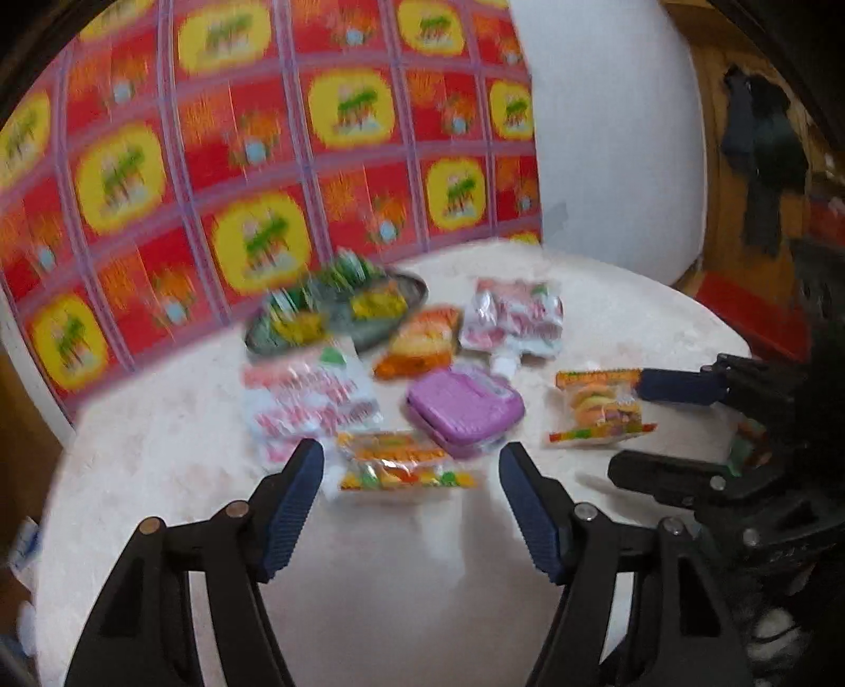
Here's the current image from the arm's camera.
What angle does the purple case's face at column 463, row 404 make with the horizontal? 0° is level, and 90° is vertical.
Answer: 3°.
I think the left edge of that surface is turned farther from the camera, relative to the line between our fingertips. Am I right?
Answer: Yep.
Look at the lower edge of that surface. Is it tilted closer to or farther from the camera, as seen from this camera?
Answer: Closer.
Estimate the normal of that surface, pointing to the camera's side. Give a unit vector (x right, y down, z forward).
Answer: x=-0.13, y=-0.82, z=-0.56
